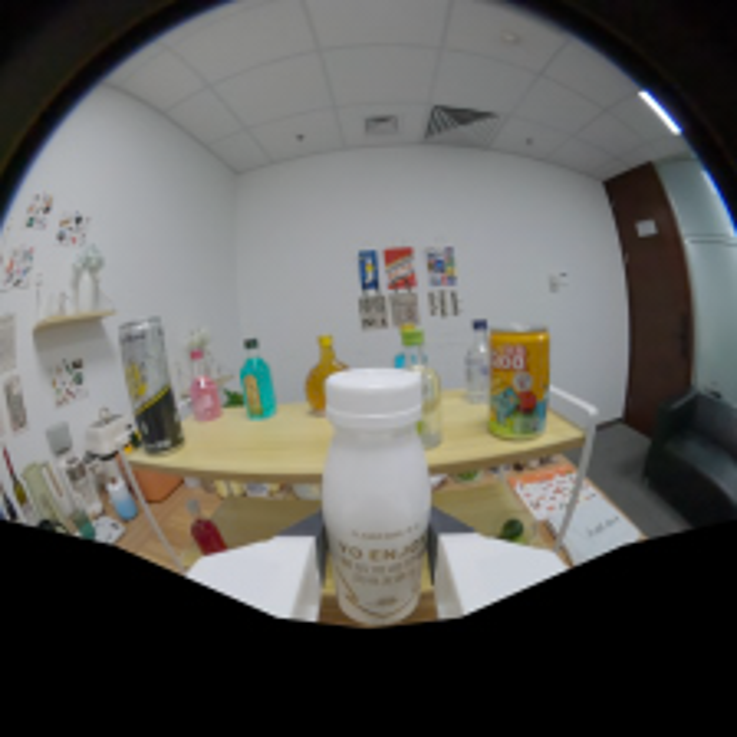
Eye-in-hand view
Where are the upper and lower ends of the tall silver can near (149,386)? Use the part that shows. (139,320) and (168,451)
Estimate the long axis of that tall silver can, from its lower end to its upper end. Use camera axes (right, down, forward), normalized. [-0.10, -0.98, -0.20]
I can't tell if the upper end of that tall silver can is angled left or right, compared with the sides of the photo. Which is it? Left.
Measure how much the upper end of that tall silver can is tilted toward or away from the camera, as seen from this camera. Toward the camera by 8 degrees.
